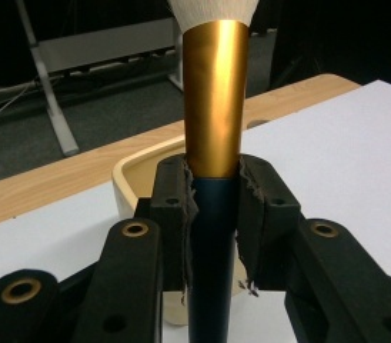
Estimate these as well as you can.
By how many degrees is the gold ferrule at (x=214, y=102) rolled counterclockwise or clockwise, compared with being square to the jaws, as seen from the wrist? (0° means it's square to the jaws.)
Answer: 0°
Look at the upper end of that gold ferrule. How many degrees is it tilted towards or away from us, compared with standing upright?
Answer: Away from us by 26°
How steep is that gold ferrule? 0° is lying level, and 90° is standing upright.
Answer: 64°
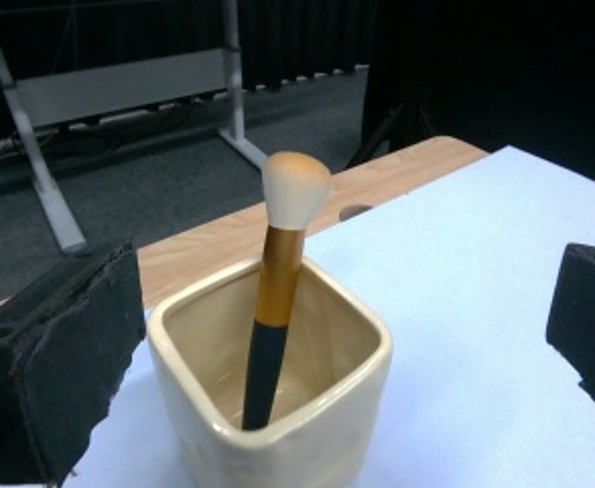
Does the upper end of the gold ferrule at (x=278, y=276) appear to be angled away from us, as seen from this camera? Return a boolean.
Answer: False
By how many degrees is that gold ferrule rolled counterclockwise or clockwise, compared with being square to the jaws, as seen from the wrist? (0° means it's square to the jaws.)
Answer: Clockwise by 9°
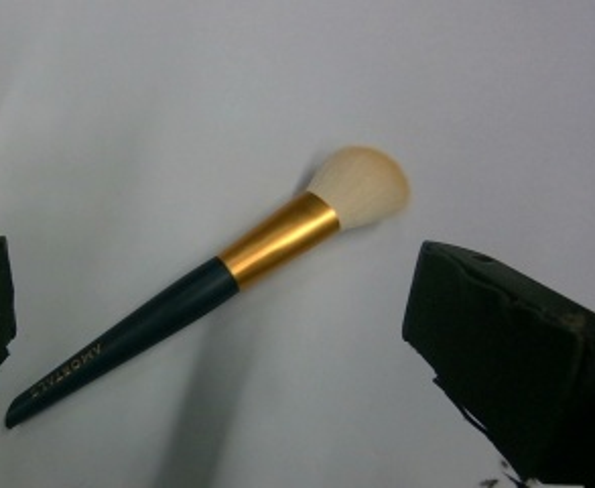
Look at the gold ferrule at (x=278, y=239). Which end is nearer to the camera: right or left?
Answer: The left end
